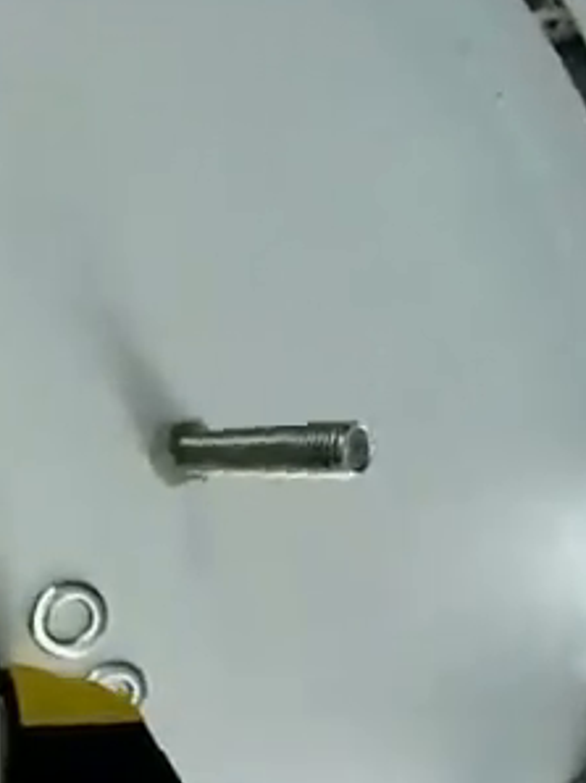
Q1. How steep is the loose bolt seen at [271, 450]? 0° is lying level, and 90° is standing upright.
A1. 90°

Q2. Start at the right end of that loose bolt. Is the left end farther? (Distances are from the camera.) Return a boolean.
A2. true

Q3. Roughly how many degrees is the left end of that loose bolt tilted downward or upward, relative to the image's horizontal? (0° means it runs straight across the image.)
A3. 0°

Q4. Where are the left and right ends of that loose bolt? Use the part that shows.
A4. [169, 451] and [371, 449]

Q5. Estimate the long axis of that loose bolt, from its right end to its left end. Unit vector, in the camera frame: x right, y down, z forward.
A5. x=-0.68, y=0.10, z=0.73

